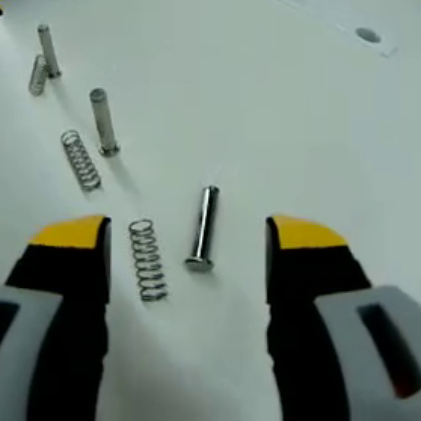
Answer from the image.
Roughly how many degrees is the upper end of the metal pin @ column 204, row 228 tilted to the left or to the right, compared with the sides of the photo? right by 9°
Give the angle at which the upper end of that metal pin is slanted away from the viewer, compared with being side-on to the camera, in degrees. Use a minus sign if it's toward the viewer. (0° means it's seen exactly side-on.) 32
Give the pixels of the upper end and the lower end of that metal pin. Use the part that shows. column 211, row 185 and column 197, row 271
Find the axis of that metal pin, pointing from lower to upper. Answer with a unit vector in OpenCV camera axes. x=0.11, y=-0.82, z=0.57
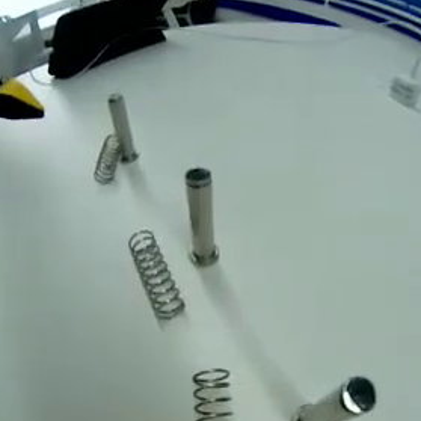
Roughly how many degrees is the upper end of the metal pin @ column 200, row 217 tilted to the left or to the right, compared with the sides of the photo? left by 4°
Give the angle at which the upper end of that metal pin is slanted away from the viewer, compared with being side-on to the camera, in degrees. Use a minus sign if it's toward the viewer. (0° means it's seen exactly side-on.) -47
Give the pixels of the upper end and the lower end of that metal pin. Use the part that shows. column 197, row 167 and column 204, row 266
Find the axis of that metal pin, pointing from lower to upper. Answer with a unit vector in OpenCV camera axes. x=-0.03, y=-0.71, z=-0.70
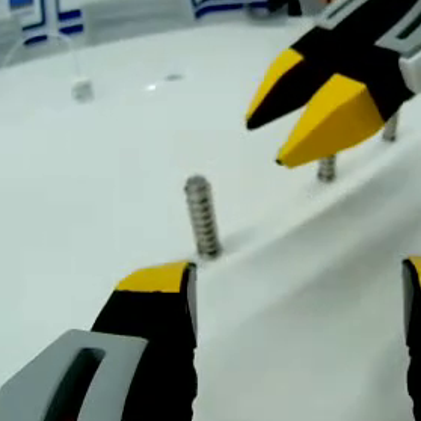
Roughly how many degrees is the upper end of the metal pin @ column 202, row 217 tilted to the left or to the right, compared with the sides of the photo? left by 10°
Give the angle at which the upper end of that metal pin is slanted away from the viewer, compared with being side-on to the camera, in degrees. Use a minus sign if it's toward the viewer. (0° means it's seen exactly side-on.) -43
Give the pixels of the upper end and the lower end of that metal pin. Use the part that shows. column 195, row 175 and column 210, row 258
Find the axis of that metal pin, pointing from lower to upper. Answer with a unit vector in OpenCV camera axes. x=-0.11, y=-0.75, z=-0.65
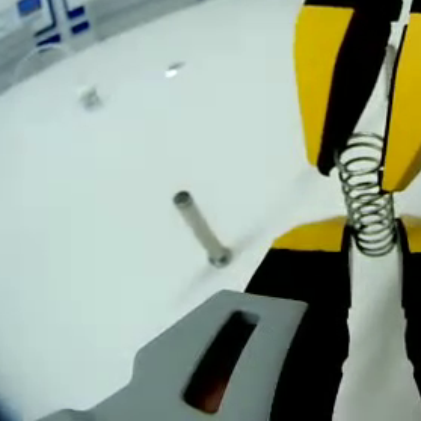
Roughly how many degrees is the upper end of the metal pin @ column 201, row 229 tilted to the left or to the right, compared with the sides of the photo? left by 35°
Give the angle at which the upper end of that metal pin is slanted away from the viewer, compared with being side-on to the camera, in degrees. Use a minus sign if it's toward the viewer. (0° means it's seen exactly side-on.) -46
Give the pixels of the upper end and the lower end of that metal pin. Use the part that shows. column 177, row 193 and column 226, row 264
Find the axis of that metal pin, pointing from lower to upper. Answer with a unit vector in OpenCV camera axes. x=-0.36, y=-0.64, z=-0.68
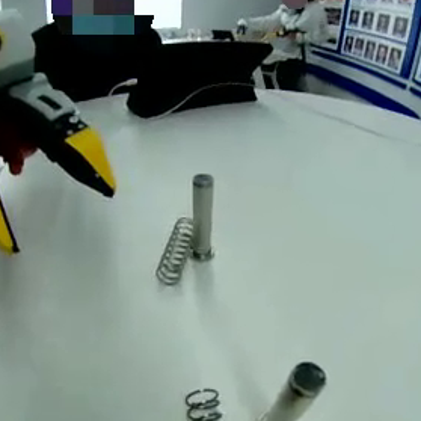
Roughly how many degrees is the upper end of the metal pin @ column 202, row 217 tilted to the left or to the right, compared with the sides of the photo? right by 2°
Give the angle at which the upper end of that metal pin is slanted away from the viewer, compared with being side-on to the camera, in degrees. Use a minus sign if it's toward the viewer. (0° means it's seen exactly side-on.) -37
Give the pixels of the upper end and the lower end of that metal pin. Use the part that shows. column 204, row 174 and column 201, row 260
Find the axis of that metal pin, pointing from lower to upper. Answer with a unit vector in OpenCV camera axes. x=0.04, y=-0.82, z=-0.58
